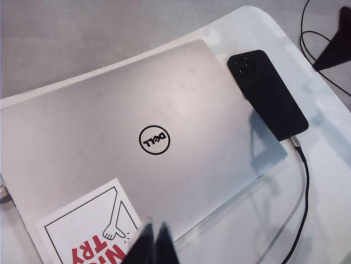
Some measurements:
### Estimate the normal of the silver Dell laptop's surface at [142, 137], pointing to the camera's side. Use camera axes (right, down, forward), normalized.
(0.25, -0.38, -0.89)

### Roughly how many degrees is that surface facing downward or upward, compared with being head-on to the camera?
Up by 21°.

